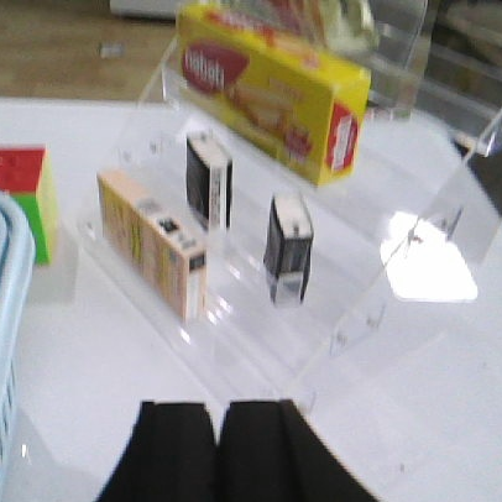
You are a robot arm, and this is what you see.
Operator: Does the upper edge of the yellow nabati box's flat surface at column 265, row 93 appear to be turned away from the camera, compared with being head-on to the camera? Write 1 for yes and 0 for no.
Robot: 0
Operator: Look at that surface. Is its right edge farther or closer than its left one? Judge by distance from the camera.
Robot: closer
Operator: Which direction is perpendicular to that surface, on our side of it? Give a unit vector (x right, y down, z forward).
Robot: [-0.77, 0.37, -0.52]
